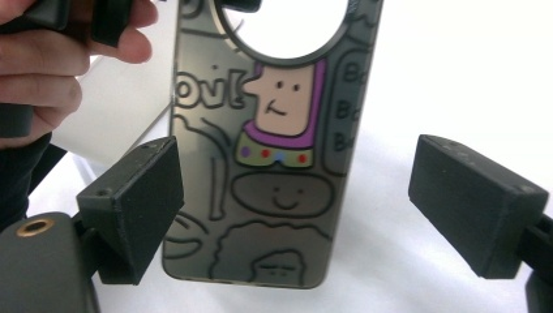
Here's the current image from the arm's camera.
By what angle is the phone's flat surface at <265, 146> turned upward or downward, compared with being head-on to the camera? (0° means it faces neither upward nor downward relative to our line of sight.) Down by 11°.
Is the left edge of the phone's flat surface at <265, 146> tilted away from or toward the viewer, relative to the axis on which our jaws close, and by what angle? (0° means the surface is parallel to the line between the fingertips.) Toward by 1°.
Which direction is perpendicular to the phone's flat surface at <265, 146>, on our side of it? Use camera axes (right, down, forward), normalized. x=0.02, y=0.22, z=-0.98
